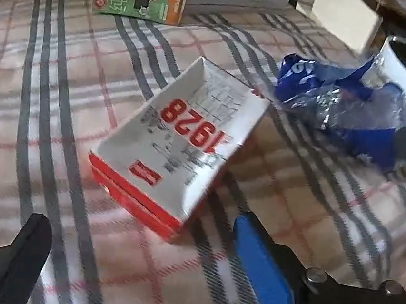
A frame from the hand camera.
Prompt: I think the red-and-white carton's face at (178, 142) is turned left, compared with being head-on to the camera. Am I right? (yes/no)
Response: no

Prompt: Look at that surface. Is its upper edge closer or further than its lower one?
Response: further

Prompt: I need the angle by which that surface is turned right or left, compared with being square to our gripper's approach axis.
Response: 5° right

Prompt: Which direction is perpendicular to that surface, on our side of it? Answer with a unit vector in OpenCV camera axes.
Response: (0.26, -0.46, -0.85)

